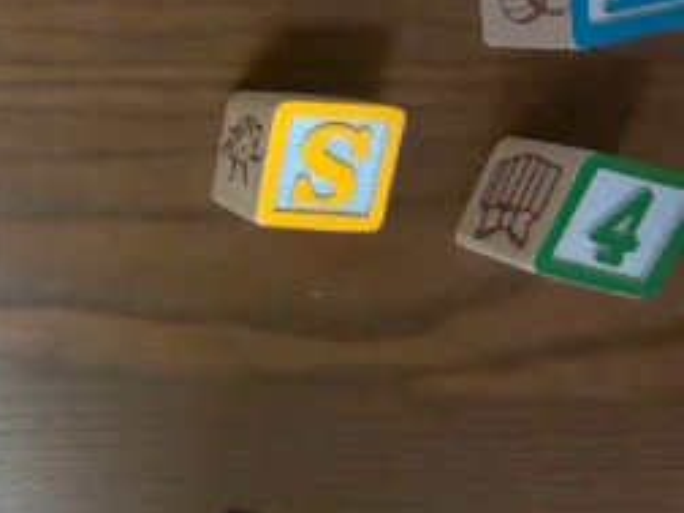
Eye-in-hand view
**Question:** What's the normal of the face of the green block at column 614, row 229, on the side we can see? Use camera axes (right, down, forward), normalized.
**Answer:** (0.44, 0.25, -0.87)

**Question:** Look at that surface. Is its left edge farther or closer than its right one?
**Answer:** Closer.

